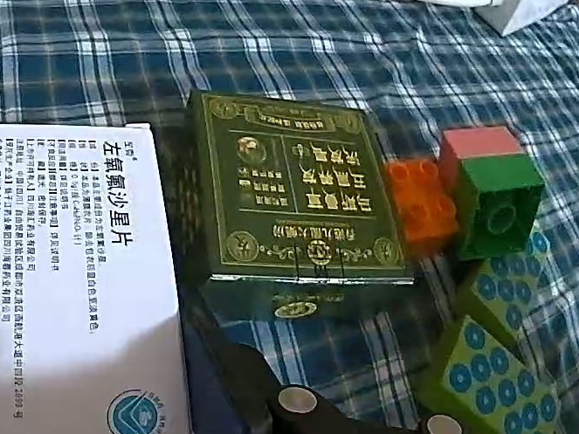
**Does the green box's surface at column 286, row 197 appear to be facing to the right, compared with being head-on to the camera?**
Yes.

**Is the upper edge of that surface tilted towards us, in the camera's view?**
No.

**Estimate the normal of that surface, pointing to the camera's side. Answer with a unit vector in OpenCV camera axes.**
(0.39, -0.50, -0.77)

